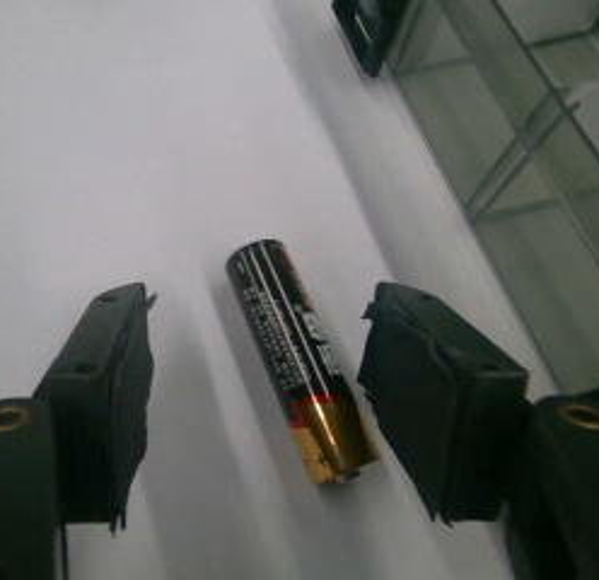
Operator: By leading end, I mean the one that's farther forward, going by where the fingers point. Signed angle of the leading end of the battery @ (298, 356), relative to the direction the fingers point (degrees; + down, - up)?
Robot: -47
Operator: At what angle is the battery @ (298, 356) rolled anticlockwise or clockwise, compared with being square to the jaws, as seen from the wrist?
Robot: anticlockwise by 24°
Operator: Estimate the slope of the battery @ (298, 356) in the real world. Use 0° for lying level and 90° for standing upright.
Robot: 2°
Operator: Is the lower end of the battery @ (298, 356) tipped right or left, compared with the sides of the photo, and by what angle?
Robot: right by 22°
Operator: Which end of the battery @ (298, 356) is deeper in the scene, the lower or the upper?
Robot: upper
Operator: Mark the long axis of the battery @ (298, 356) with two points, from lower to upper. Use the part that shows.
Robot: (347, 480) and (252, 242)
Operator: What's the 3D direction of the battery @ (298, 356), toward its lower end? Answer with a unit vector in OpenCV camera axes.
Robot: [0.36, 0.86, -0.35]
